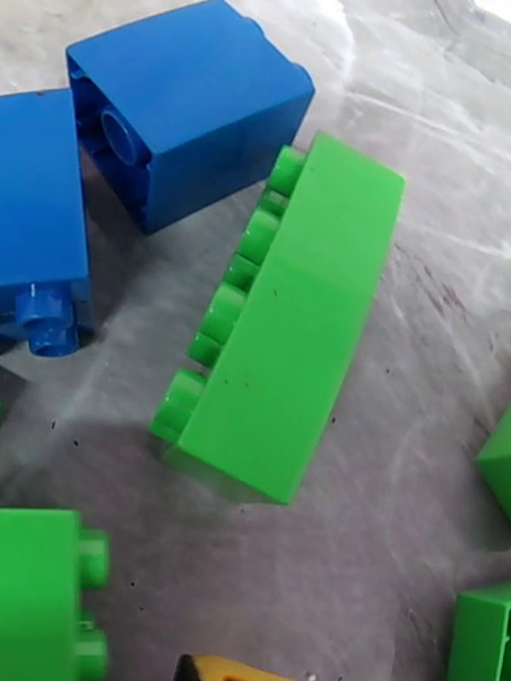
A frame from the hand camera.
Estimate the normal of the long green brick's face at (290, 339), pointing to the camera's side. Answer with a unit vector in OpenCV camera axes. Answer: [0.25, -0.26, -0.93]
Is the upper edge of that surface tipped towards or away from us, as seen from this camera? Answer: away
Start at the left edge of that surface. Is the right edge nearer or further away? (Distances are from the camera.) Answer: further away
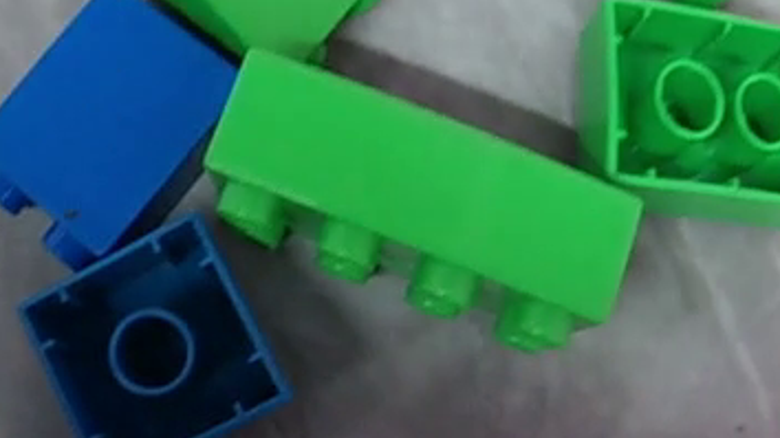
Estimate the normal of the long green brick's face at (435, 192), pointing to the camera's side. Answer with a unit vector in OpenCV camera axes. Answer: [0.07, -0.16, -0.99]
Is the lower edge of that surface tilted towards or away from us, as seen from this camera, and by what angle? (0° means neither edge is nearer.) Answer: 11 degrees towards
